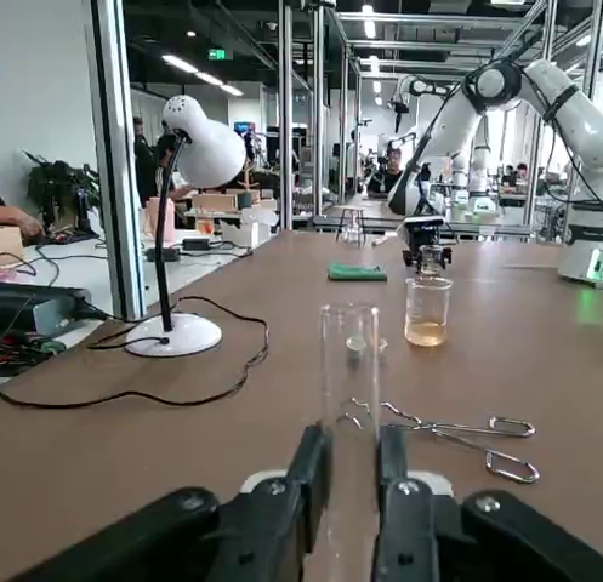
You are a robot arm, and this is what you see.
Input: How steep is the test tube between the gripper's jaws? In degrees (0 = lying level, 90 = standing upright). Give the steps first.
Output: Ends: lower (354, 581); upper (351, 304)
Axis, upper to lower (right, down, forward): [0.01, 1.00, -0.04]
Up: [0.00, -0.97, -0.25]
Result: 73°
